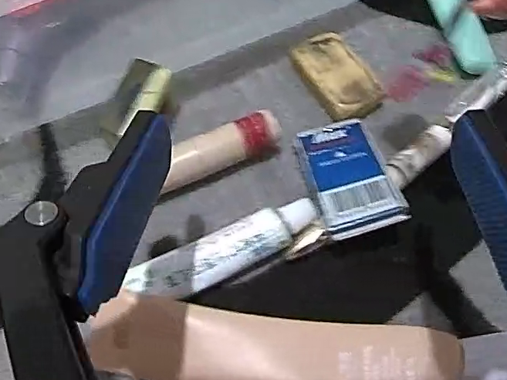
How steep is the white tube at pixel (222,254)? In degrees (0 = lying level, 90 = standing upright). 4 degrees
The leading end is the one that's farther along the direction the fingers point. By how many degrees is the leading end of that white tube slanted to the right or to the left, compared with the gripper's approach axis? To the right by 61 degrees
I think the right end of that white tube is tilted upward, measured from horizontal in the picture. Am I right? Yes
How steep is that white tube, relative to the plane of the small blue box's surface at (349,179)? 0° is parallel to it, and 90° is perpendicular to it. 0 degrees
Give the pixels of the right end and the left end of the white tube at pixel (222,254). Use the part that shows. (315,207) and (126,296)
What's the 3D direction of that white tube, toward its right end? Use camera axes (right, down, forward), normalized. (0.88, -0.45, 0.13)
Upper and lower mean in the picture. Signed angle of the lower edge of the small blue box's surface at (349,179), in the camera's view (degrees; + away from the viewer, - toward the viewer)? -38
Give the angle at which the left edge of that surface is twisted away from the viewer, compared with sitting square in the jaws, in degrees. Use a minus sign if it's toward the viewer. 7
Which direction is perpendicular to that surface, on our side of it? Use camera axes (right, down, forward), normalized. (-0.19, -0.60, -0.77)
